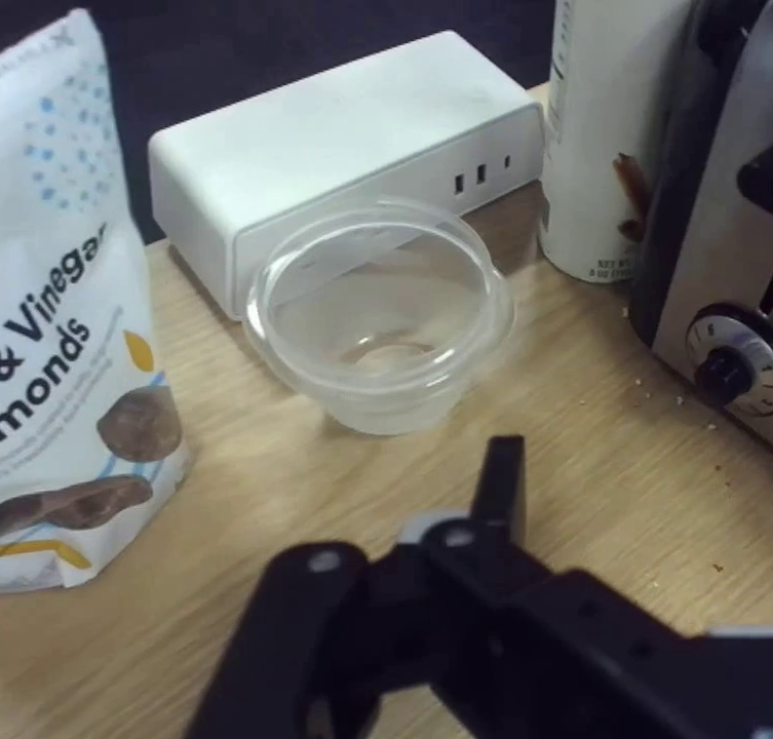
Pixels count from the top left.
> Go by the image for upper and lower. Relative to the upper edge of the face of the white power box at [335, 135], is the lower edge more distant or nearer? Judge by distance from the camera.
Nearer
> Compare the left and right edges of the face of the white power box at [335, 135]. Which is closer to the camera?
Right
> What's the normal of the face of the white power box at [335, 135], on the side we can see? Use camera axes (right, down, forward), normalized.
(-0.11, -0.57, -0.81)
